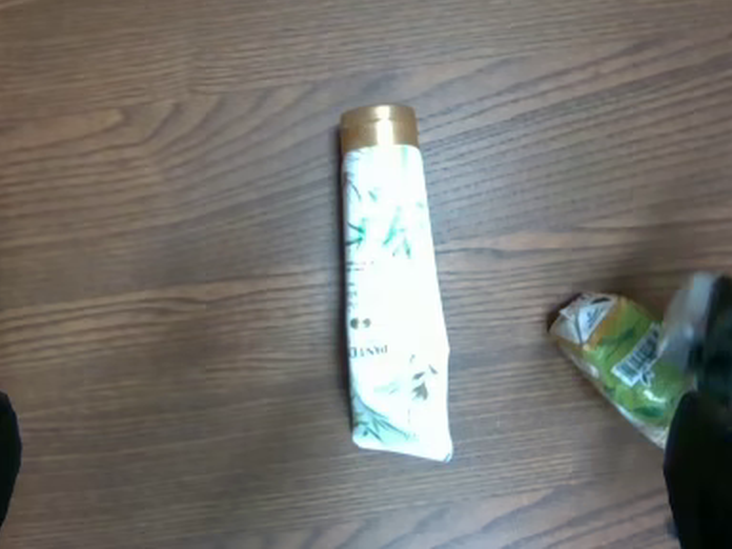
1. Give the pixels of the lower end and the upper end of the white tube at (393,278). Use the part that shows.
(410,462) and (378,106)
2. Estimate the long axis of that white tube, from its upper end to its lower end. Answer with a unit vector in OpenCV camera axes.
[0.08, 1.00, -0.04]
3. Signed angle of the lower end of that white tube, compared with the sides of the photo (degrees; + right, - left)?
5
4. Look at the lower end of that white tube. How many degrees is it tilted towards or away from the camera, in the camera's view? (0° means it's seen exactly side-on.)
Towards the camera by 2°
